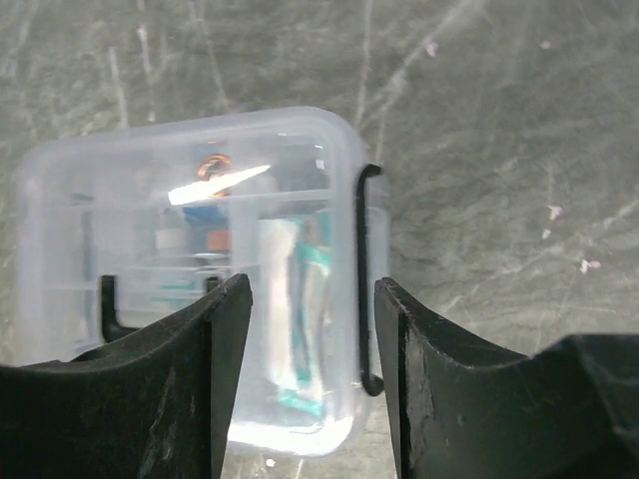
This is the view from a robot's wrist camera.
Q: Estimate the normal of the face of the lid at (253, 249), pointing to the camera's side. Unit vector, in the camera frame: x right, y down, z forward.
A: [-0.31, -0.02, -0.95]
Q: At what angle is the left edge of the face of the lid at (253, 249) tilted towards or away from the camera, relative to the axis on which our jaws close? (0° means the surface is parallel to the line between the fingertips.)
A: 17 deg away
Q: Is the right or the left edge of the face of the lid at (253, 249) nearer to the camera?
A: right
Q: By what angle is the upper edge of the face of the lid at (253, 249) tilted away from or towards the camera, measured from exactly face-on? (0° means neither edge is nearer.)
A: 0 deg
